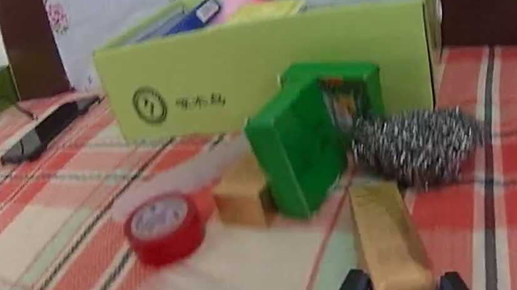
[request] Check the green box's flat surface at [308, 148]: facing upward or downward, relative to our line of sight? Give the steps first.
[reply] Normal (right, down, forward): (0.78, -0.11, -0.61)
Result: upward
